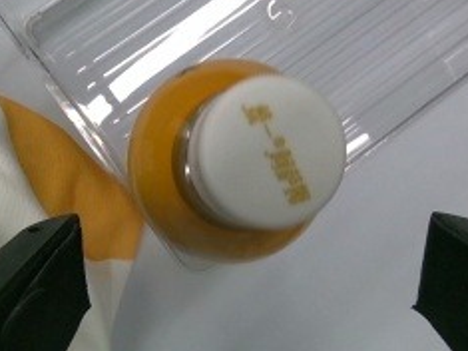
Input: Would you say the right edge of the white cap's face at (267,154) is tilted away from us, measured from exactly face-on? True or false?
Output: true
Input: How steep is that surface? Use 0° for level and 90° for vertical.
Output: 3°
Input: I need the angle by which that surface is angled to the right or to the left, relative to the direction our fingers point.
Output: 6° to the right
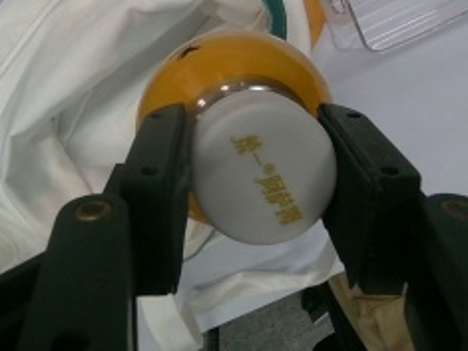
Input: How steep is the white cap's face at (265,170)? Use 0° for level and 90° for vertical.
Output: 3°
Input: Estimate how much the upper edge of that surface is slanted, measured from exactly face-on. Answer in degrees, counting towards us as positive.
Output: 19
